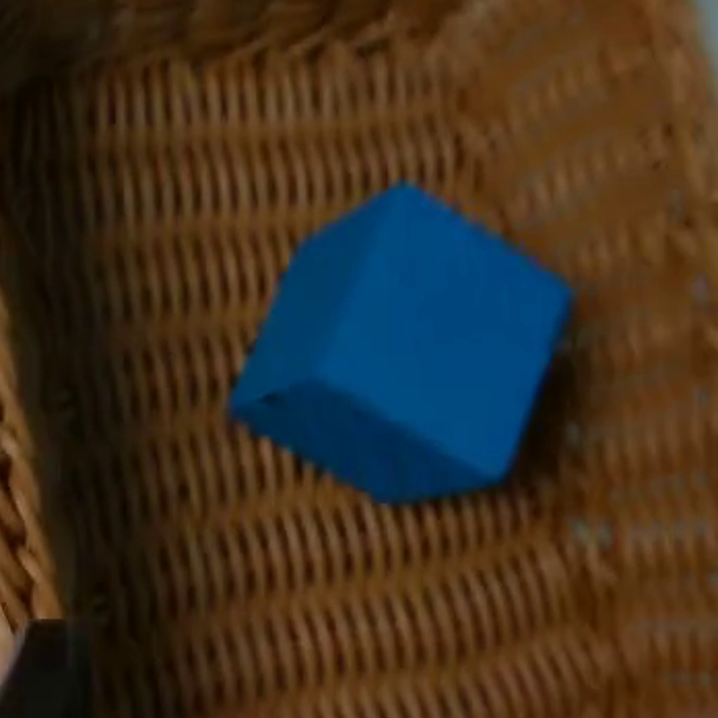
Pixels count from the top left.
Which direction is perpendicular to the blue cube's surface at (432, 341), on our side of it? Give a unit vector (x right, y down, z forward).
(0.46, -0.17, -0.87)
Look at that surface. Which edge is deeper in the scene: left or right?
right
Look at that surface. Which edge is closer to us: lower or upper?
lower
